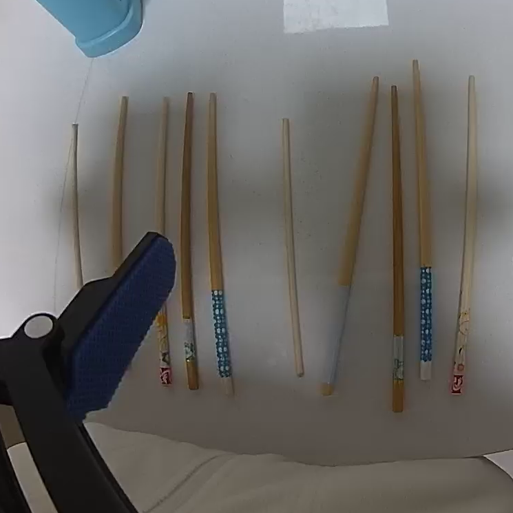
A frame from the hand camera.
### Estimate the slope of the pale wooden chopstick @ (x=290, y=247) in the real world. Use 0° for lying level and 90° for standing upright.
0 degrees

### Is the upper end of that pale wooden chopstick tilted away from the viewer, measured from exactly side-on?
yes

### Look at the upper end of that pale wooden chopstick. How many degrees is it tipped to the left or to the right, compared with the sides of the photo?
to the left by 3 degrees

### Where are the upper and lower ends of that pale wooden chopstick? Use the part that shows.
(x=285, y=118) and (x=299, y=376)

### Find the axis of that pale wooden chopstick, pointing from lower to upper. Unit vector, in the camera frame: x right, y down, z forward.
(-0.03, -0.99, 0.12)

